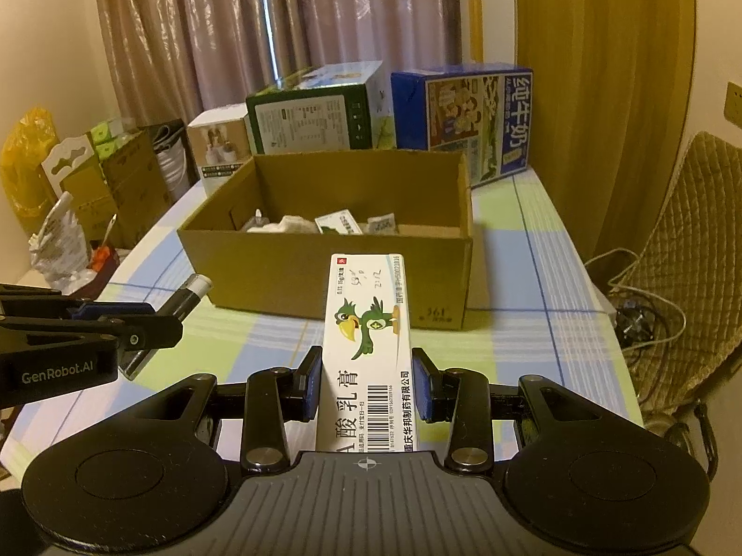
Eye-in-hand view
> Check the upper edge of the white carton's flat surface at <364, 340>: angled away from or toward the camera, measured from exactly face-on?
away
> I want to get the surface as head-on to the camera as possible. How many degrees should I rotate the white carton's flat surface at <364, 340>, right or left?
0°
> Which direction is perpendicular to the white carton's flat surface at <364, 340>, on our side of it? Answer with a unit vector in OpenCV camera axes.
x=0.01, y=-0.66, z=-0.75
